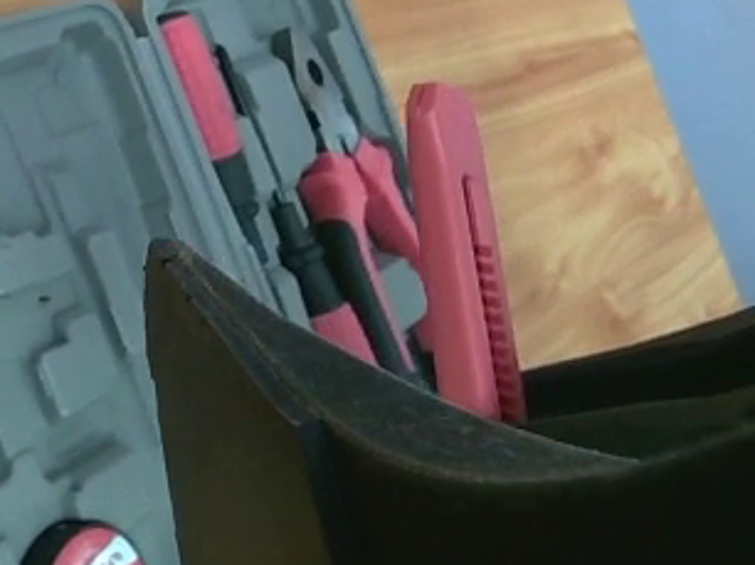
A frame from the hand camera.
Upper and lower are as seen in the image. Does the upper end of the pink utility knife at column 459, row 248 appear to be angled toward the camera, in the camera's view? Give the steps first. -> Ends: upper column 433, row 83; lower column 486, row 421
Axis, lower to upper (right, down, forward): (-0.13, -0.92, -0.38)
Result: Yep
